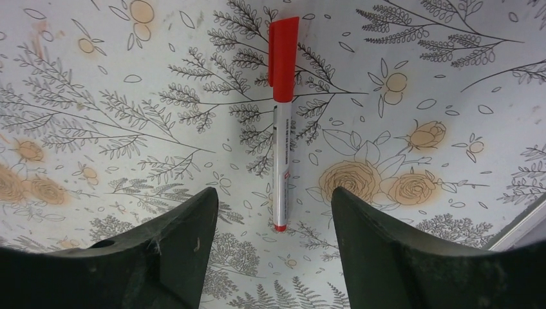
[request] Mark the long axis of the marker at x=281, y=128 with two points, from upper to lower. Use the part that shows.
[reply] x=284, y=16 and x=279, y=231
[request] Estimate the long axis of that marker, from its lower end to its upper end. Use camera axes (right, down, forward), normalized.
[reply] [0.00, -0.85, -0.52]
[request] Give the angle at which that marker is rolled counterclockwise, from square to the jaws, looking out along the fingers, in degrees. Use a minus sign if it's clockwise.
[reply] -1
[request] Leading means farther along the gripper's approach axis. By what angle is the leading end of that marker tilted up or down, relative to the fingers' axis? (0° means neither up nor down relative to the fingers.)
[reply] up by 72 degrees
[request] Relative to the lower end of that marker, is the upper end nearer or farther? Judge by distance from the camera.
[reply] nearer
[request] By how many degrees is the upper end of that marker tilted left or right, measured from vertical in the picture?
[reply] right by 1 degree
